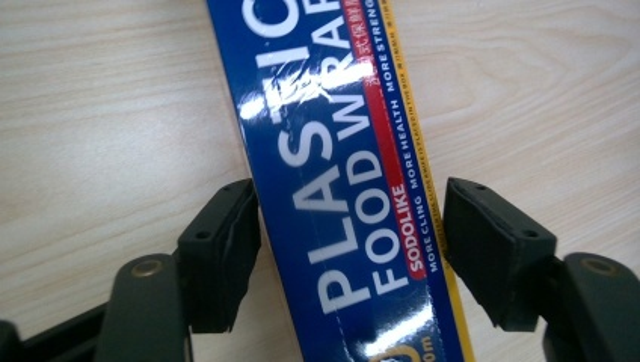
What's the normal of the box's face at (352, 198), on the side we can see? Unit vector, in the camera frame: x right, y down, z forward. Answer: (0.19, -0.01, -0.98)
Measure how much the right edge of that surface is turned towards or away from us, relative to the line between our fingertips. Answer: Away by 11 deg
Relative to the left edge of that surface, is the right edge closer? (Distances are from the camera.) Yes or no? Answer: No
